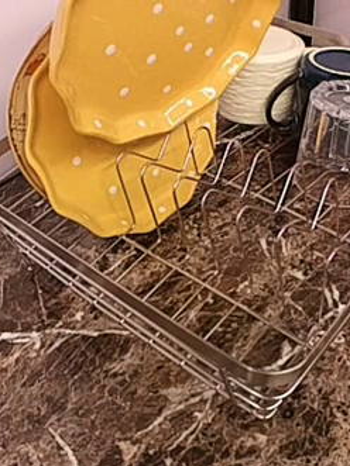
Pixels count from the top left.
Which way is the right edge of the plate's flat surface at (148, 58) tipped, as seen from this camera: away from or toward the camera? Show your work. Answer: Normal (right, down, forward): x=0.66, y=0.65, z=-0.38
Result: away
